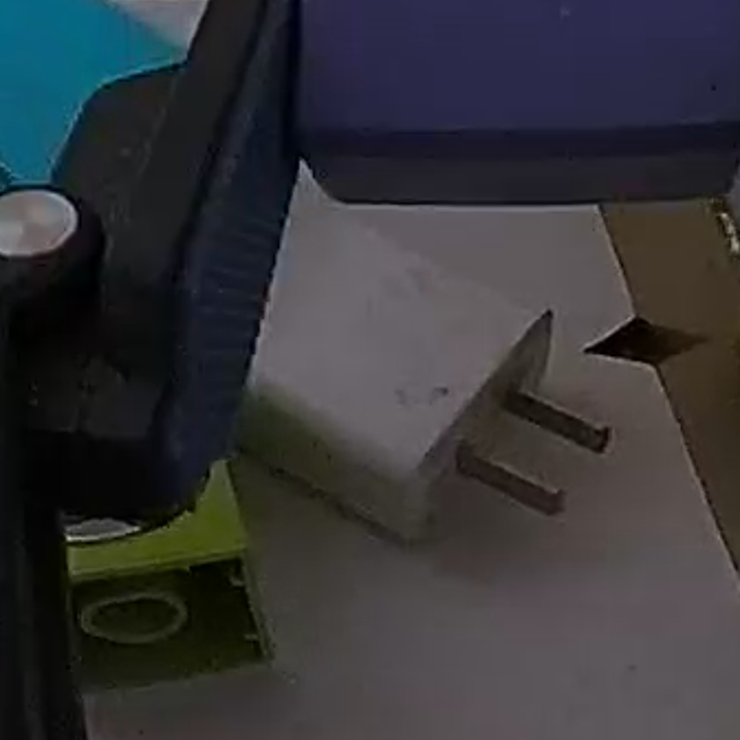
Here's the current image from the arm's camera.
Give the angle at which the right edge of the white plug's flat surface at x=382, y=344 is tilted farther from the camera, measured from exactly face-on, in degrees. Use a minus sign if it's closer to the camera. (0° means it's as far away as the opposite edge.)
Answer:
4
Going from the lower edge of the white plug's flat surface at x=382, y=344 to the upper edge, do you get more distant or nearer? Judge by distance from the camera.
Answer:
more distant
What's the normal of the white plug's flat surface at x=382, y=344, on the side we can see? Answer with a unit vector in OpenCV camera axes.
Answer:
(0.05, -0.55, -0.84)
